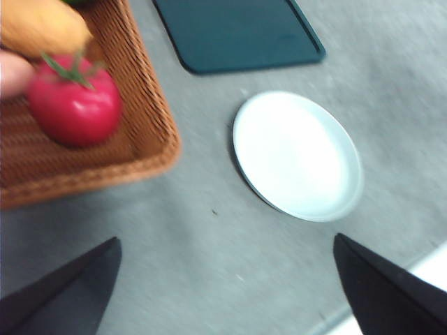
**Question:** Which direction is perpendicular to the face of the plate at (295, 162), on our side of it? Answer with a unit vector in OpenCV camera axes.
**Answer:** x=0.32, y=-0.43, z=-0.84

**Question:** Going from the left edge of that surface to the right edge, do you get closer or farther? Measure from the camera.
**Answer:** Farther.

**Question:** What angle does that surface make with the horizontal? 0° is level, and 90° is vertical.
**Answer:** 1 degree.

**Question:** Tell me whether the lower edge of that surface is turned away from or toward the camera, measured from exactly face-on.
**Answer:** Toward.

